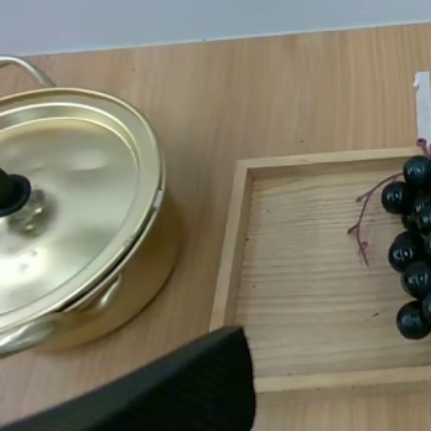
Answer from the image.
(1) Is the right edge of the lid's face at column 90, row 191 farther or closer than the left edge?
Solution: Closer
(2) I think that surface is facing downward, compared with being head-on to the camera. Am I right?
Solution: No
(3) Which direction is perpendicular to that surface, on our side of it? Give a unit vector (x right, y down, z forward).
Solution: (-0.32, -0.55, -0.77)
